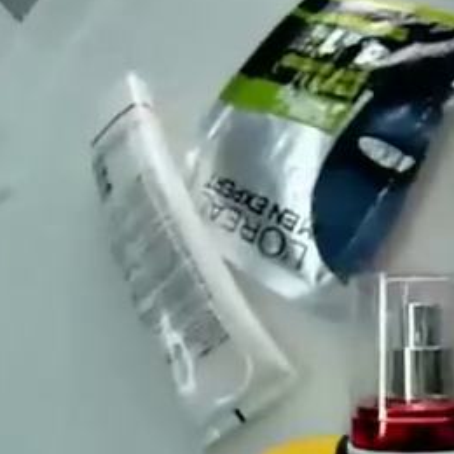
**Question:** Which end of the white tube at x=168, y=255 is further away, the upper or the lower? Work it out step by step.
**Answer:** Ends: upper x=111, y=82; lower x=258, y=416
Axis, lower to upper (right, down, forward): (-0.44, -0.80, 0.41)
Result: The upper end

